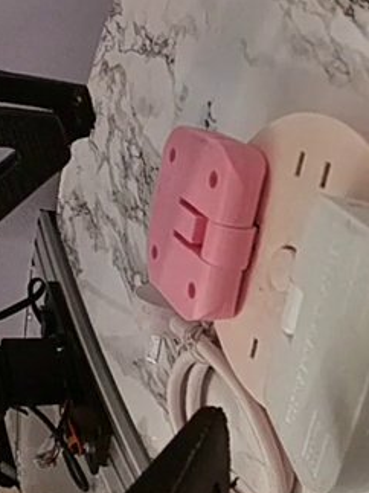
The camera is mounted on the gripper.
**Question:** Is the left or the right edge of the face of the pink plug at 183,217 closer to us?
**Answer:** right

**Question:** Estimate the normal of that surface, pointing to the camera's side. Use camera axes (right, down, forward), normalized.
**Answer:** (-0.88, -0.03, -0.48)

